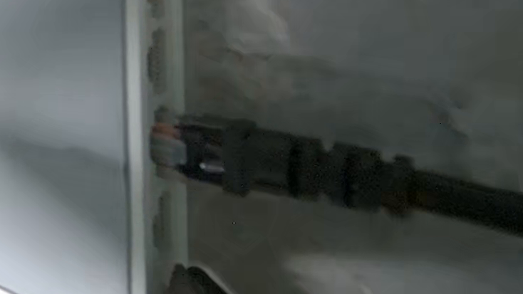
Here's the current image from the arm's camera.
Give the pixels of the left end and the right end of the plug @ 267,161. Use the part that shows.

152,135 and 414,193

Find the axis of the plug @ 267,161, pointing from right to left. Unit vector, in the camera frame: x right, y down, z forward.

[-0.99, -0.16, -0.05]

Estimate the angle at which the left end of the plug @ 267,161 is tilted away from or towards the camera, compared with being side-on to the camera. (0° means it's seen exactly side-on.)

towards the camera by 4°

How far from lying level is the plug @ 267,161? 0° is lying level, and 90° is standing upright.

14°

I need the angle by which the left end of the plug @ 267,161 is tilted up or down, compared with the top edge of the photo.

up by 12°

